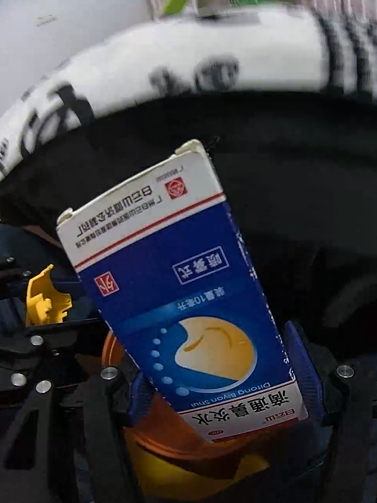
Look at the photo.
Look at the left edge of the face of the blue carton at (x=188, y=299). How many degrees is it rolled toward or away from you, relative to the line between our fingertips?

Toward by 3 degrees

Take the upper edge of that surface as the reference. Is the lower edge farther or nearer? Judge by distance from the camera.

Farther

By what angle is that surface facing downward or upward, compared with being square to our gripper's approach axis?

Down by 3 degrees

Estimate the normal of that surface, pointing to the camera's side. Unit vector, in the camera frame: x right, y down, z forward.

(-0.10, 0.23, -0.97)

